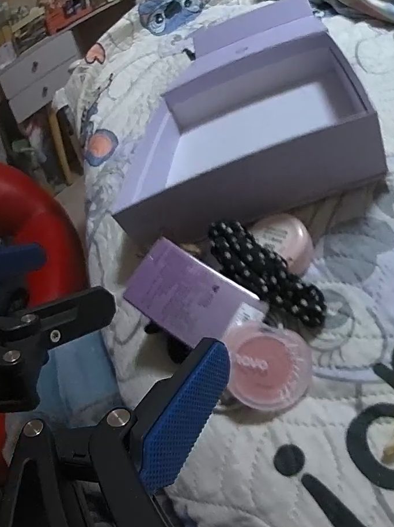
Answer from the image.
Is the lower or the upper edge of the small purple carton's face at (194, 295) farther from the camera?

upper

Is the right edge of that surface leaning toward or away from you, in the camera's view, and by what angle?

15° toward

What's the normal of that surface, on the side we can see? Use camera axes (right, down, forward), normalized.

(-0.22, -0.40, -0.89)

